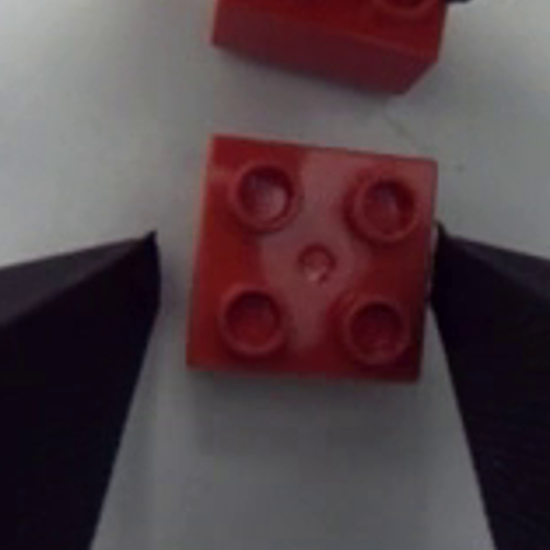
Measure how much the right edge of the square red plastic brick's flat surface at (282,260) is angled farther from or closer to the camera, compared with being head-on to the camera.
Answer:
Farther by 6 degrees
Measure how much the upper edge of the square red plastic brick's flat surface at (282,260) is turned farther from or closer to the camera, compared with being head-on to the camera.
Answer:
Closer by 2 degrees
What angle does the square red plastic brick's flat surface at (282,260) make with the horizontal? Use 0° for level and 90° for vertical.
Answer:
2 degrees
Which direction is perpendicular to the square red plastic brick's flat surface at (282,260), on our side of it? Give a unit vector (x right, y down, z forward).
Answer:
(0.10, 0.04, -0.99)
